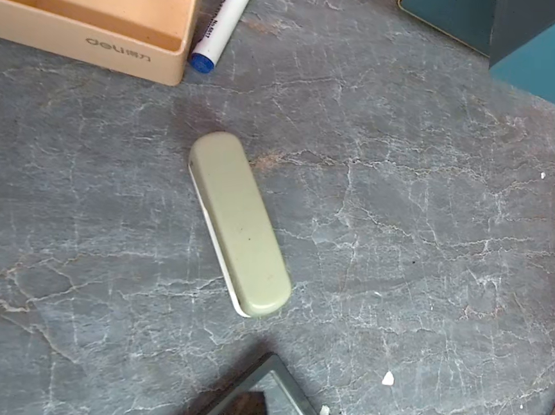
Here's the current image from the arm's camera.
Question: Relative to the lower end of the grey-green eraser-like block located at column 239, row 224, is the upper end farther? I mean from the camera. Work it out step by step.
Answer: Ends: upper column 208, row 134; lower column 270, row 313
Axis, lower to upper (right, down, forward): (-0.35, -0.92, 0.15)
Result: Yes.

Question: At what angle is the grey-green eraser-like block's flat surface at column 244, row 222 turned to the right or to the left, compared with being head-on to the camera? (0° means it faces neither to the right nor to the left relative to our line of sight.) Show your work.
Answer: Normal (right, down, forward): (0.12, -0.21, -0.97)
Result: 3° right.

